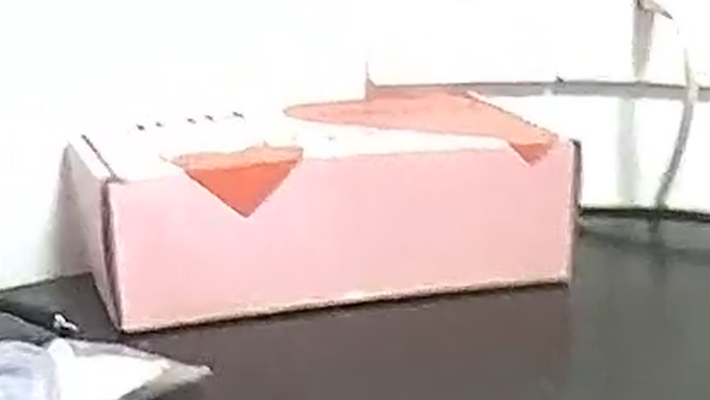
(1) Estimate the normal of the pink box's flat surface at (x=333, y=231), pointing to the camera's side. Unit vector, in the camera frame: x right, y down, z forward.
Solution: (0.30, 0.15, -0.94)
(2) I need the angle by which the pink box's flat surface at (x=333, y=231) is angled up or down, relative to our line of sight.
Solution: 11° down.
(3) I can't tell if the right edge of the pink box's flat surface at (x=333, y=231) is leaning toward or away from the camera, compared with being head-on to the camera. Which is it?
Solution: Away from the camera.
